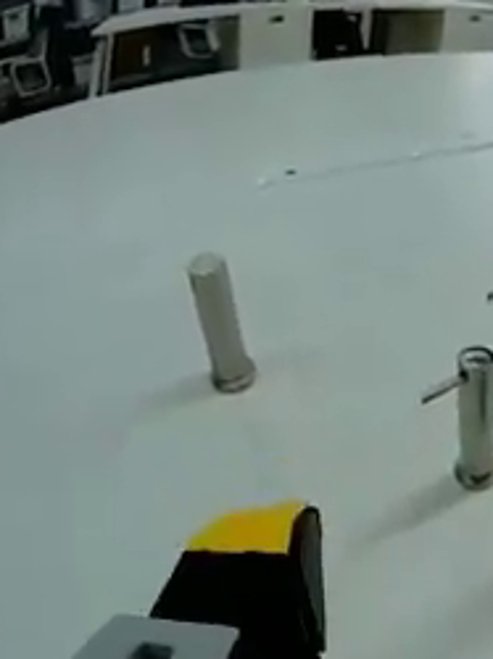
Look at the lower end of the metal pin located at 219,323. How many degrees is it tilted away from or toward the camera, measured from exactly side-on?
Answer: Away by 33 degrees
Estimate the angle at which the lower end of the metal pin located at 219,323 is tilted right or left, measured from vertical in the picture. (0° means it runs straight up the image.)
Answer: Right by 14 degrees
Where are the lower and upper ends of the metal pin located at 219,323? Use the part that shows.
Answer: 238,391 and 204,253
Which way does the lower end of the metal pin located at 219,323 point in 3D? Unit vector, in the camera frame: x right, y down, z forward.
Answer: x=0.20, y=0.81, z=0.55
